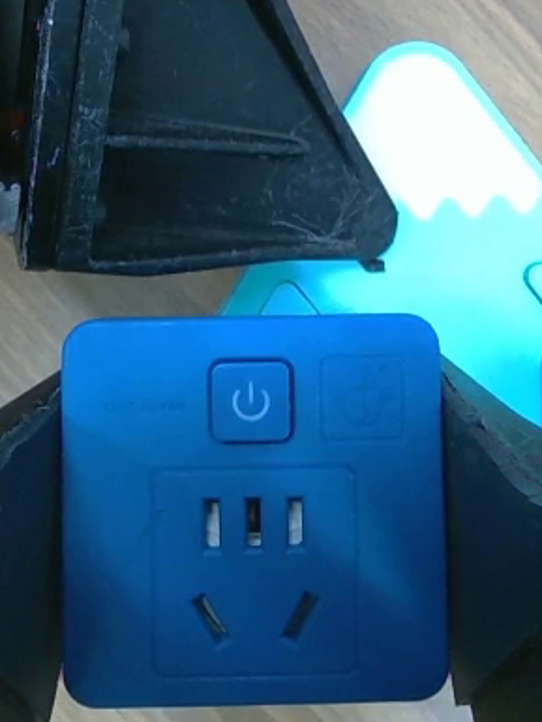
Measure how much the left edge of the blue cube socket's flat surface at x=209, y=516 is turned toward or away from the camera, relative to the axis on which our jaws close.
Toward by 1°.
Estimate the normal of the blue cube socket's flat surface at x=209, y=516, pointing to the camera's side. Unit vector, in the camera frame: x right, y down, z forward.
(0.00, 0.01, -1.00)
